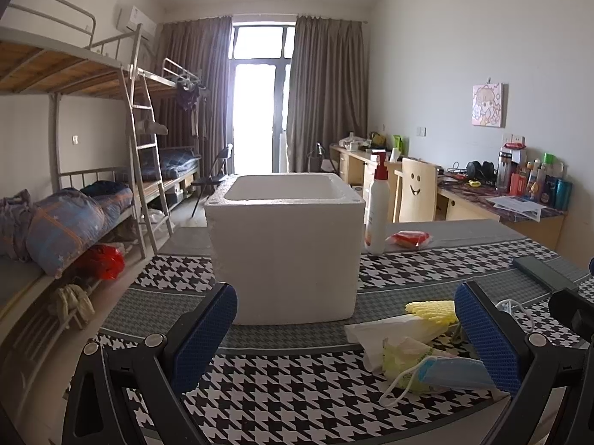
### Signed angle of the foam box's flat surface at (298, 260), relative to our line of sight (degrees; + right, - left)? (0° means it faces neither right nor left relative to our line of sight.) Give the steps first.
Normal (right, down, forward): (0.07, 0.36, -0.93)
Result: 5

